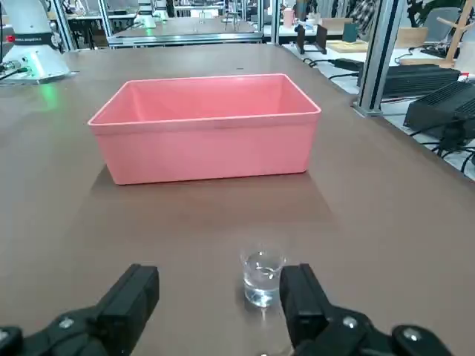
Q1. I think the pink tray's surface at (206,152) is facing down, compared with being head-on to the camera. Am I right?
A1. Yes

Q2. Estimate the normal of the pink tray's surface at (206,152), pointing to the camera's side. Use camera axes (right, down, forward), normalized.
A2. x=0.09, y=0.61, z=-0.79

